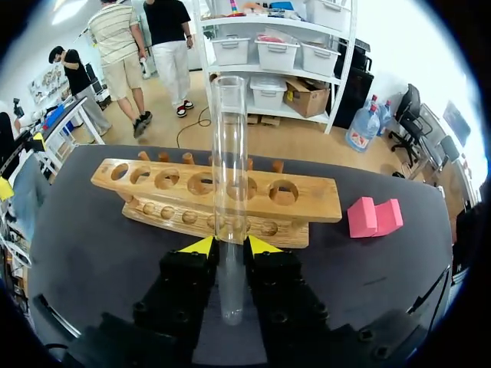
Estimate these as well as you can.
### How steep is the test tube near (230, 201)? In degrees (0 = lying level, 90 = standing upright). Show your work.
Ends: upper (231, 76); lower (231, 324)
Axis, lower to upper (right, down, forward): x=0.00, y=-1.00, z=0.05
Up: x=0.00, y=-0.53, z=-0.85
Result: 29 deg

